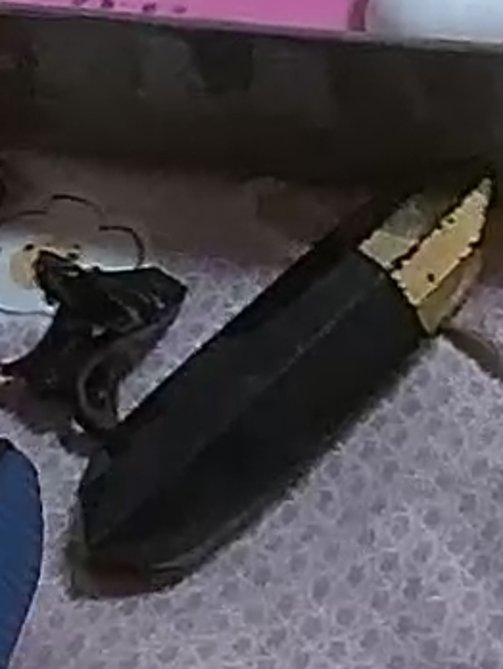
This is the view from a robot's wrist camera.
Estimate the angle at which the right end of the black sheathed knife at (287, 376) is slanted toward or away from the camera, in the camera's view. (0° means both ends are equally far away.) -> 15° away from the camera
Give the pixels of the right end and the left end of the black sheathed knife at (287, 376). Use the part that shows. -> (490, 181) and (81, 566)
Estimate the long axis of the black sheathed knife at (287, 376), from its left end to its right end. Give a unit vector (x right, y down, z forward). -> [0.71, -0.66, 0.25]
